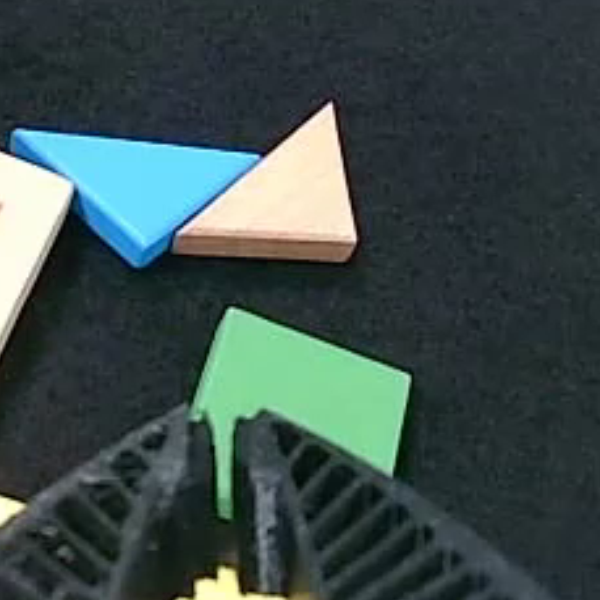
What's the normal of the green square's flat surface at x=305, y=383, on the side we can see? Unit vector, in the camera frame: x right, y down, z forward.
(0.29, -0.45, -0.84)
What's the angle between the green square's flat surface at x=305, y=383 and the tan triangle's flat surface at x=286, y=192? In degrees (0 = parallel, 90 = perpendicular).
1°
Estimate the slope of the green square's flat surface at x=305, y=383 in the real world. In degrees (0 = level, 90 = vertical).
1°
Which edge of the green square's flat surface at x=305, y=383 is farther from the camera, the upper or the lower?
upper
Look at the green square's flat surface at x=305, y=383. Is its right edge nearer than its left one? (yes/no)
no
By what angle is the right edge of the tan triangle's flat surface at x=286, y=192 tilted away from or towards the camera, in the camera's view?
18° away
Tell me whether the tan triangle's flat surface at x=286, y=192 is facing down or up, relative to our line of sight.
up
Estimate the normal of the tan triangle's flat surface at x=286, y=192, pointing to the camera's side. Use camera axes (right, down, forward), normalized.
(0.28, -0.44, -0.85)
